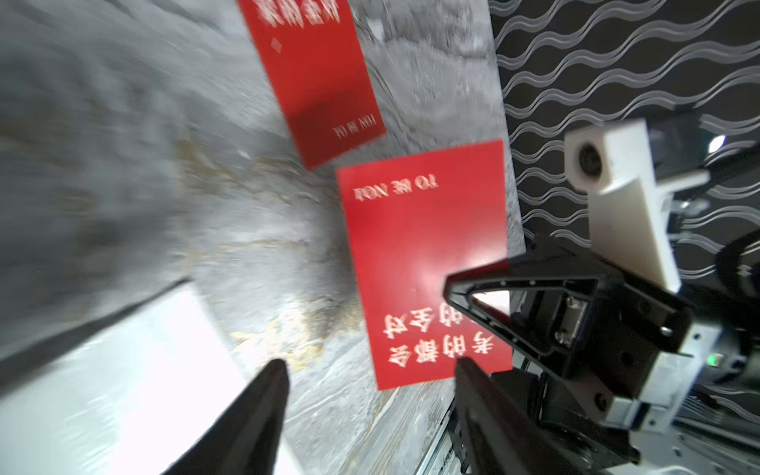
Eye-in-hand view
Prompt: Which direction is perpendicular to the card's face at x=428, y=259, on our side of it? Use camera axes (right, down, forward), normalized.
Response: [0.06, 0.28, -0.96]

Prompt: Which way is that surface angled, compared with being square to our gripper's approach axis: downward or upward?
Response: upward

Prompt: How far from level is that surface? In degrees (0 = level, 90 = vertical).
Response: 44°

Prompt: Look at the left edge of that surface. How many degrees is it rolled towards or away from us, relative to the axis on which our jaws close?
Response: towards us by 2°

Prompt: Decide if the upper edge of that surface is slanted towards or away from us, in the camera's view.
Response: towards us

